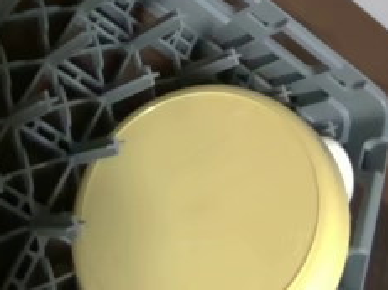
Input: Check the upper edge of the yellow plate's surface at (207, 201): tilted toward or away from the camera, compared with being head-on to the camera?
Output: Away
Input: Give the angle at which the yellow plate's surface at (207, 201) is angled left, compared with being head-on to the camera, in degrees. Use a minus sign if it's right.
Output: 14
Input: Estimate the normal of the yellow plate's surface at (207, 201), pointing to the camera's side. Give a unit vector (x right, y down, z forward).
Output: [-0.25, -0.44, -0.86]
